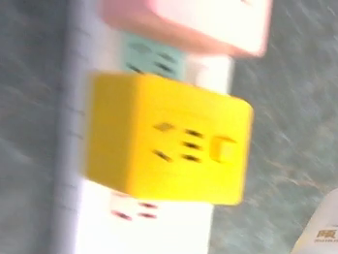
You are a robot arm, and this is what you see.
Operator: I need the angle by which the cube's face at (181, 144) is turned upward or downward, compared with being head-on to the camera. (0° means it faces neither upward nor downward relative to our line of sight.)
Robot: Downward by 5°.
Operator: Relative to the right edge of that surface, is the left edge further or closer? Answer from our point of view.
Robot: Closer.
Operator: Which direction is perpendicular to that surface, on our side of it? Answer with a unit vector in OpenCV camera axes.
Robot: [0.42, 0.05, -0.91]
